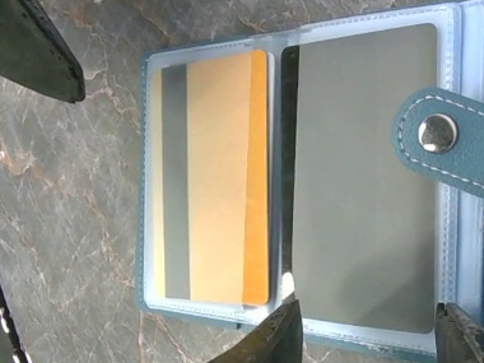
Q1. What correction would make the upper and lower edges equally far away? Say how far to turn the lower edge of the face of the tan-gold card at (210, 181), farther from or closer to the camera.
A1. Turn it farther from the camera by 5 degrees.

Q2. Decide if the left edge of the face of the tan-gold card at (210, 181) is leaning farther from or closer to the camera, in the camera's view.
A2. Farther.

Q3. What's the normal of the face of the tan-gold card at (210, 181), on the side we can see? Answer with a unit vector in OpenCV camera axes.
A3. [-0.66, -0.07, -0.75]

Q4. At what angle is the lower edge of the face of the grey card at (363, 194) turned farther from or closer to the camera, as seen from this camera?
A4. Closer by 1 degree.

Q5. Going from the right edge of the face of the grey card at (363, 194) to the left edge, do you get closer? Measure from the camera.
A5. Nope.

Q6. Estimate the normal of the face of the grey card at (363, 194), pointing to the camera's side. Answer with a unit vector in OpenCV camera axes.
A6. [-0.66, -0.03, -0.75]

